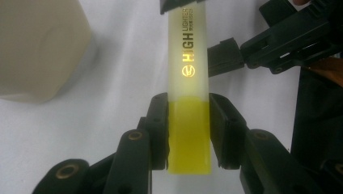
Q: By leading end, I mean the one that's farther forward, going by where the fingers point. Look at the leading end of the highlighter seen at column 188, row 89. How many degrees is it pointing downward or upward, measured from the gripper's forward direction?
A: 61° up.
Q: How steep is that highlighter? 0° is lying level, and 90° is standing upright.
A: 0°.
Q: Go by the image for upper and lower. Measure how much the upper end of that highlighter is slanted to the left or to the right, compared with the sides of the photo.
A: 0°.
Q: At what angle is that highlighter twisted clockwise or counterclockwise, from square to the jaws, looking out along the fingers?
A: 1° CW.
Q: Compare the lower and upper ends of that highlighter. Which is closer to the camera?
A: Lower.
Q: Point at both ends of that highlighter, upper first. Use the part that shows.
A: column 187, row 2 and column 188, row 173
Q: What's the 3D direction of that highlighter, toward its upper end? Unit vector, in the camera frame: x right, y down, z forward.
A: x=0.02, y=-0.98, z=0.20
